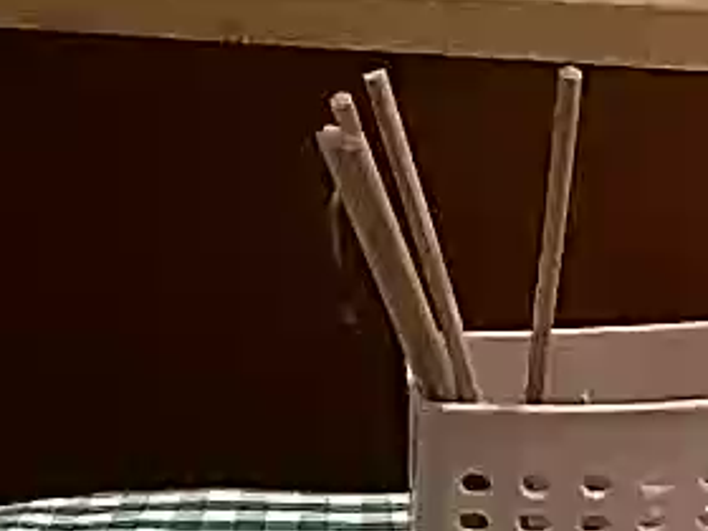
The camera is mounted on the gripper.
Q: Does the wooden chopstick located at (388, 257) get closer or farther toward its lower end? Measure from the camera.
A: Farther.
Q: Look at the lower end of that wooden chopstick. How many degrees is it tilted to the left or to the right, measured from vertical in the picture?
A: Right by 22 degrees.
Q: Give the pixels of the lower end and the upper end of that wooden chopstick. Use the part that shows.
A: (448, 408) and (327, 106)
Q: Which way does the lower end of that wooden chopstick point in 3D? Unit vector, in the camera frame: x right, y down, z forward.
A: x=0.32, y=0.75, z=0.58
